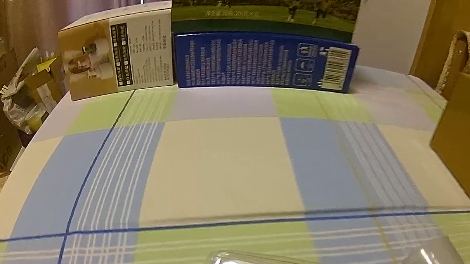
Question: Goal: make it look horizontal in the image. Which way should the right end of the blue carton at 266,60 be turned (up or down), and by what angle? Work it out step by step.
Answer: Ends: right 357,69; left 174,63
Result: turn it 2 degrees up

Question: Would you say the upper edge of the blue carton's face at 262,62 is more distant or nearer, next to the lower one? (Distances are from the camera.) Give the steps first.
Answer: Normal (right, down, forward): [0.05, 0.51, -0.86]
Result: nearer

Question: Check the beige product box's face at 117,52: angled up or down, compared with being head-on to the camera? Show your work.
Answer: Normal (right, down, forward): [0.12, 0.53, -0.84]
Result: down

